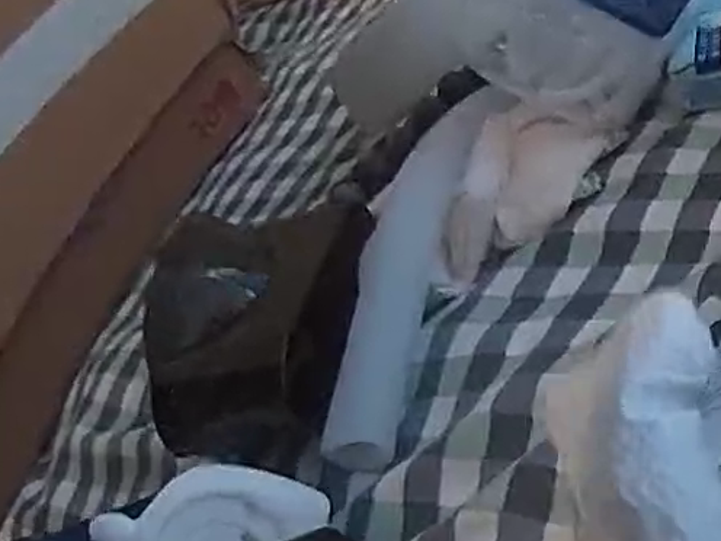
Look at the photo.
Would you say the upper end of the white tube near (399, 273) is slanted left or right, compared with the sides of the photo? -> Right.
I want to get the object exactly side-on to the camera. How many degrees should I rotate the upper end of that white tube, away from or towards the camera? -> Turn it 35° towards the camera.
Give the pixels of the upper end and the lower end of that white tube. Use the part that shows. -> (463, 80) and (355, 472)
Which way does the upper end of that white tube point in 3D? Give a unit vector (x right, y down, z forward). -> [0.23, -0.81, 0.54]
